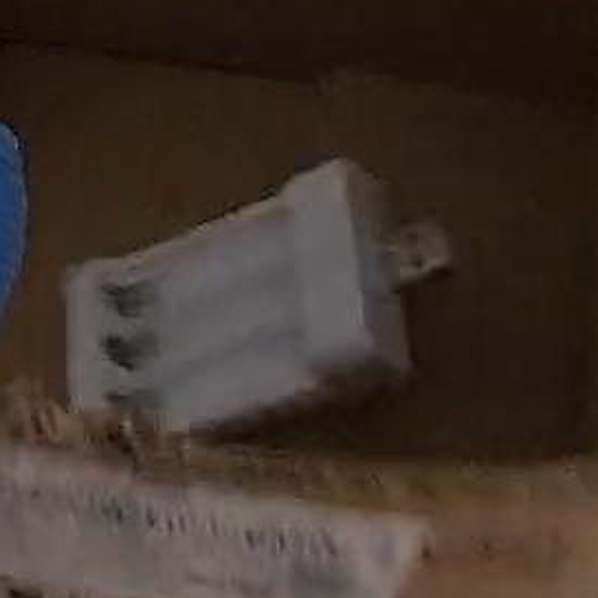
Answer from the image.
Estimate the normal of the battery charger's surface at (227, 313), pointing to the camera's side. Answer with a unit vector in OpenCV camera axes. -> (-0.32, -0.17, -0.93)
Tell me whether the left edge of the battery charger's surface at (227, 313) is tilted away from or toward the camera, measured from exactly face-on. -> away from the camera
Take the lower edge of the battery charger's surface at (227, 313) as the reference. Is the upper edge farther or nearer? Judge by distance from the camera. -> farther
